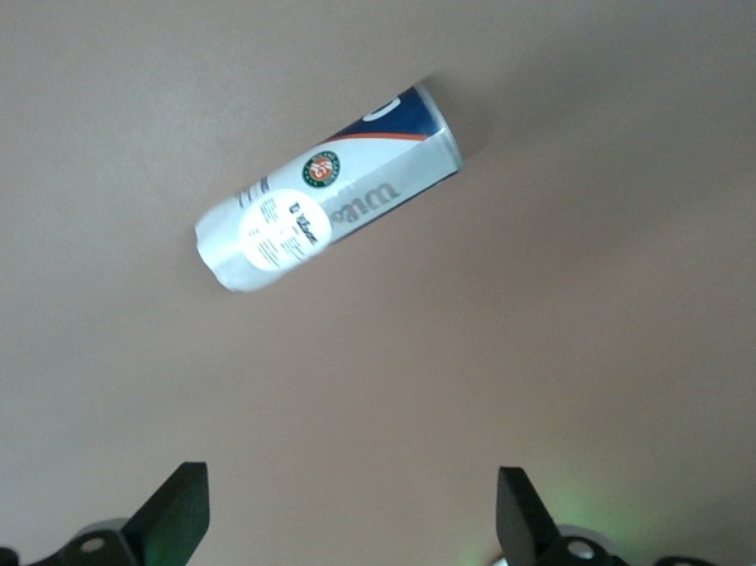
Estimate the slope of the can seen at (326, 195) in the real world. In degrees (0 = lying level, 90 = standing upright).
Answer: 0°
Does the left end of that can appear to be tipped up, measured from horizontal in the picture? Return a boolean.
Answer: false
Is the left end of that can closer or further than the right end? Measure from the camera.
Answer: further
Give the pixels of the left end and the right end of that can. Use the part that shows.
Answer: (208, 266) and (446, 123)
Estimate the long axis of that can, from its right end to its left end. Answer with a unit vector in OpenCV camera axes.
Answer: [-0.86, 0.48, 0.14]
